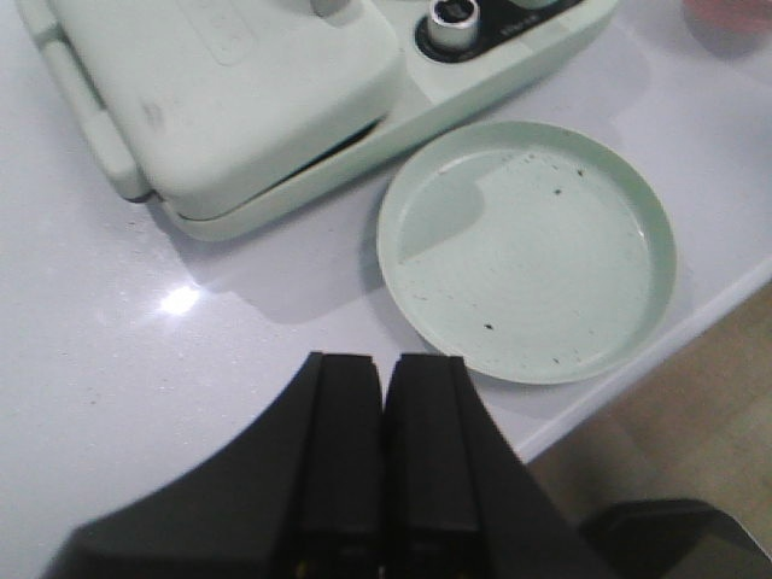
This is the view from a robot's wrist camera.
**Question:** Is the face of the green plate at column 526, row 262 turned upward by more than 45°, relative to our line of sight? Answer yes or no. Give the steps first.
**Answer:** Normal (right, down, forward): x=-0.05, y=-0.40, z=-0.92
Result: no

